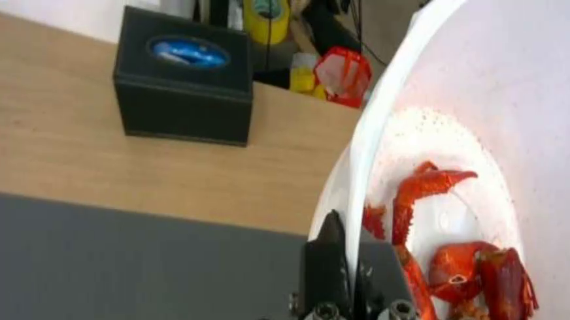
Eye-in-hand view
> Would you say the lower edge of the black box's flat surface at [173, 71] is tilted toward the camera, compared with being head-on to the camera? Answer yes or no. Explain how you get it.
Normal (right, down, forward): x=0.21, y=-0.59, z=-0.78
Result: yes
